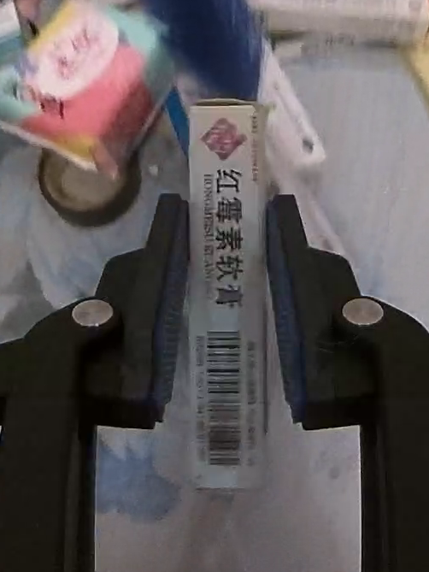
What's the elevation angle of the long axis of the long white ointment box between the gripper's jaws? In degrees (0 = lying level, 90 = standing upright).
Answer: 20°.
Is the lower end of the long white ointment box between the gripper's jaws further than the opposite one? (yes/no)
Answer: Yes.
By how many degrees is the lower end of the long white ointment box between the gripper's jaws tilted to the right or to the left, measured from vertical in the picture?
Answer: 0°.
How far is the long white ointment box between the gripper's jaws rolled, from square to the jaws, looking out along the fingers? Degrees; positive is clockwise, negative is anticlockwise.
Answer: 0
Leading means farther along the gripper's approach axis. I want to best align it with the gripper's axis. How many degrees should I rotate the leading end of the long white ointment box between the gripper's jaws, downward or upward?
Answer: Turn it down by 59°.
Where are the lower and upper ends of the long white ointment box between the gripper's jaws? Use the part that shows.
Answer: (228,491) and (229,99)
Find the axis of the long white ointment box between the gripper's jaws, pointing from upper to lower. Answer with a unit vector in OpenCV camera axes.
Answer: x=0.00, y=0.99, z=0.12
